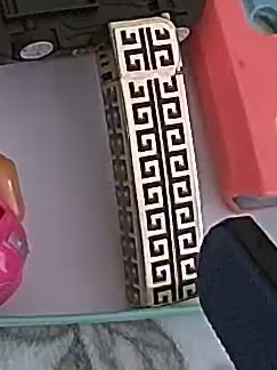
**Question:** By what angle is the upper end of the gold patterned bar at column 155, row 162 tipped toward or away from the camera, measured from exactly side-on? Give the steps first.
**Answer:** Ends: upper column 135, row 19; lower column 168, row 306
Axis, lower to upper (right, down, forward): x=-0.13, y=-0.99, z=-0.09
Result: Toward by 4 degrees.

